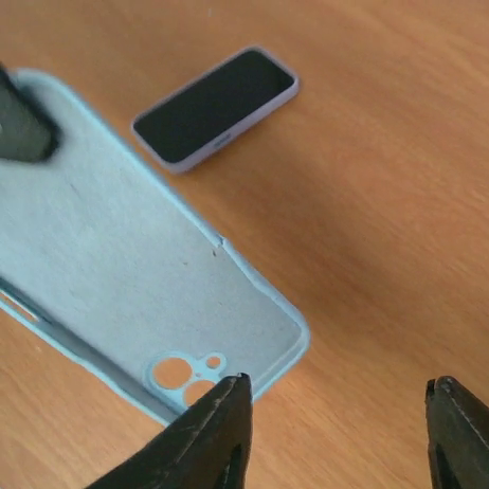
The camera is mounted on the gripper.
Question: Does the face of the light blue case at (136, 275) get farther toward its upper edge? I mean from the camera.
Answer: no

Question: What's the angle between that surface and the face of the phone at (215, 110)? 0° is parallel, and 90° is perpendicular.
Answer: 39°

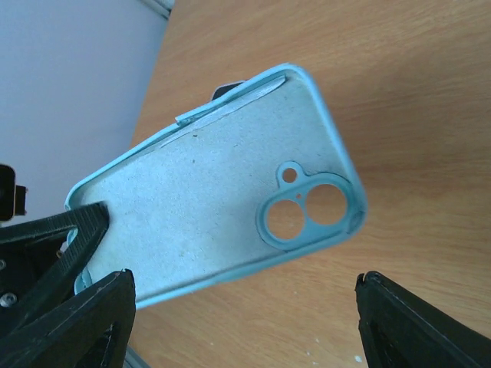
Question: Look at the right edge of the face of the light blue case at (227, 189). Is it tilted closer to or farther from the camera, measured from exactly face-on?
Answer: closer

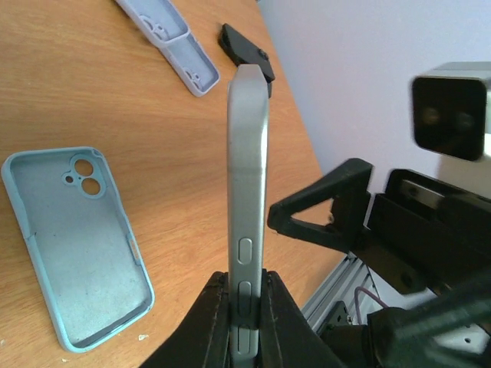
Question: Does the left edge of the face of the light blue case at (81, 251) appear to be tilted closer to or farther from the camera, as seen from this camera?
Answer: closer

